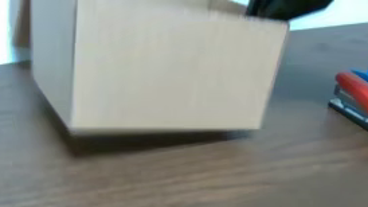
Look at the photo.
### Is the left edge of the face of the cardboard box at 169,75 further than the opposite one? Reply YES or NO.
NO

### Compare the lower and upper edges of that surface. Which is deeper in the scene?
lower

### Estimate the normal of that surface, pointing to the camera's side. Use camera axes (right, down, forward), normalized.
[0.43, 0.37, -0.83]

